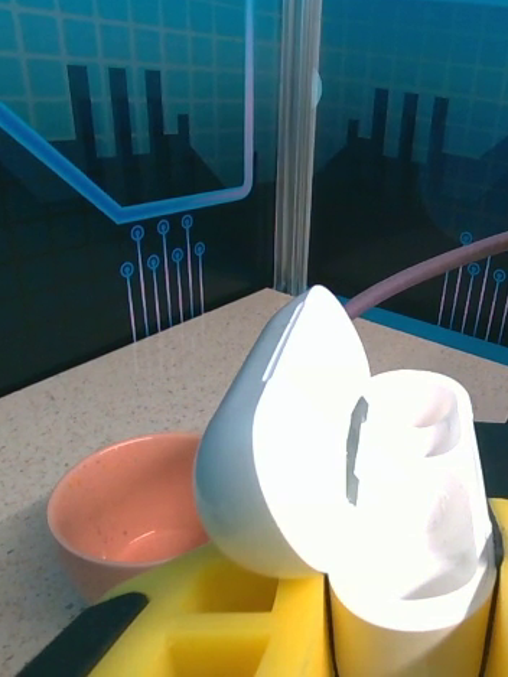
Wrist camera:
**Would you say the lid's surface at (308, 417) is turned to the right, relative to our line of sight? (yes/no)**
Yes

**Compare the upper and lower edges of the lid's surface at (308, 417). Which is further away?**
The upper edge

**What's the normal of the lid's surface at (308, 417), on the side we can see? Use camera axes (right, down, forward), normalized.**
[0.80, -0.40, -0.44]

